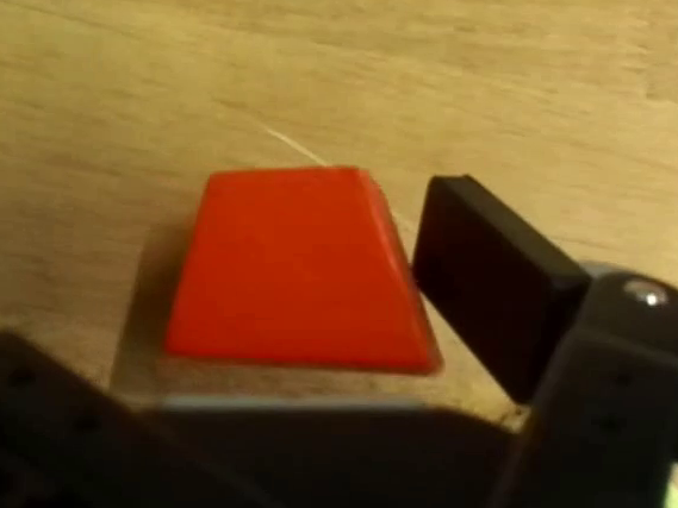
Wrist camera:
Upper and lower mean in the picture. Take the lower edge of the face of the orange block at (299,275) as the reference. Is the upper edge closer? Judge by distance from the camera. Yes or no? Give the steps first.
Normal (right, down, forward): x=-0.04, y=-0.62, z=-0.78
Result: no
